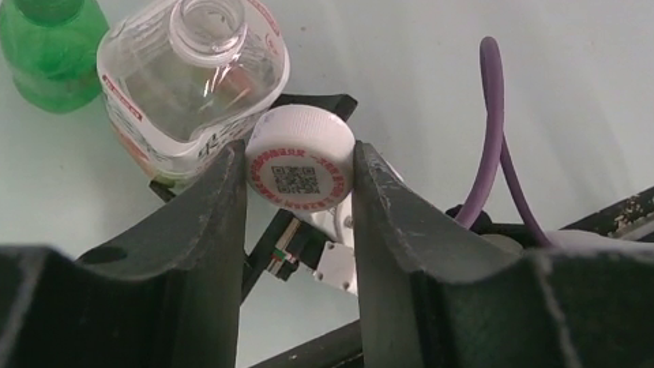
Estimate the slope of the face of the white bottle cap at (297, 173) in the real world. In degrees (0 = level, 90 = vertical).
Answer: 65°
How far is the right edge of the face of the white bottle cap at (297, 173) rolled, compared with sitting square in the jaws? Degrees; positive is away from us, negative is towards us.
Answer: -9
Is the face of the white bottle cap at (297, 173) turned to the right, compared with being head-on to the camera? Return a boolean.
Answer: false
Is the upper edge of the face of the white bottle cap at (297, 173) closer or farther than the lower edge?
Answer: closer
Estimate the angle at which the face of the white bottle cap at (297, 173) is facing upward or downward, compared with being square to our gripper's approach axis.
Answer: upward by 9°
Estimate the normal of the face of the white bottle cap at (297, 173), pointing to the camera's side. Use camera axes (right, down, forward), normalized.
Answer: x=-0.13, y=0.77, z=-0.63
